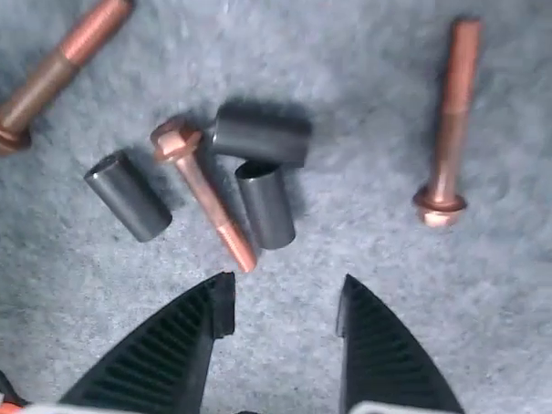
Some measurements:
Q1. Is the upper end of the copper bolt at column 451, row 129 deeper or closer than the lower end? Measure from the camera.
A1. Closer

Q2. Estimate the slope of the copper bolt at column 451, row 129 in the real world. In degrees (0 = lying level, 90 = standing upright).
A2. 5 deg

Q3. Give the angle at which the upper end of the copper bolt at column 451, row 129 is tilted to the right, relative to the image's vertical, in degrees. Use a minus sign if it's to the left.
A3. 9

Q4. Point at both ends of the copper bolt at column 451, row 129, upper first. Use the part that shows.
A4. column 469, row 19 and column 435, row 227

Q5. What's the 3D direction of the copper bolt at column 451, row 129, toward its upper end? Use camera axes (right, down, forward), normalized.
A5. (-0.03, -0.90, -0.43)

